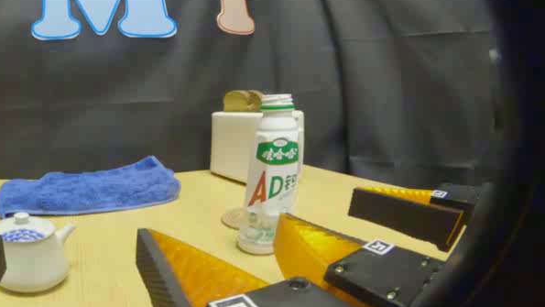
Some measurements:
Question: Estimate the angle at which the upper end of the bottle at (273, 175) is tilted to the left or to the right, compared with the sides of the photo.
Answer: 11° right

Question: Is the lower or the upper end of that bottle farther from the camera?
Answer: Lower

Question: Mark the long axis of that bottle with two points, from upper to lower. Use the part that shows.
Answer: (281, 94) and (251, 253)

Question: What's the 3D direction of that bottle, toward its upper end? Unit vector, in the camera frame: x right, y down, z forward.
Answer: [0.11, -0.98, -0.14]

